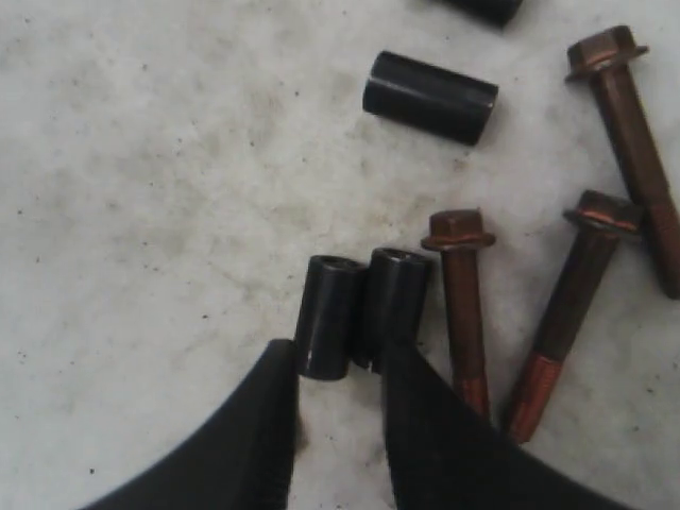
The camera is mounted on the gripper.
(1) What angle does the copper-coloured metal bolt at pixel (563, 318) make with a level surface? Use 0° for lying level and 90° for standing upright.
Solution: 4 degrees.
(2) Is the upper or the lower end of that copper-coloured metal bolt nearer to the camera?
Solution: Upper.
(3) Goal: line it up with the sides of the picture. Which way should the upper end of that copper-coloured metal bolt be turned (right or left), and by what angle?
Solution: Turn it 22 degrees left.
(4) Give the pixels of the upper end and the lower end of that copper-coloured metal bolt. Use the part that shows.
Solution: (613, 197) and (514, 439)
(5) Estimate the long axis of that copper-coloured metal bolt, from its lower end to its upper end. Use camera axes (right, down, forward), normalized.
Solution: [0.29, -0.93, -0.24]
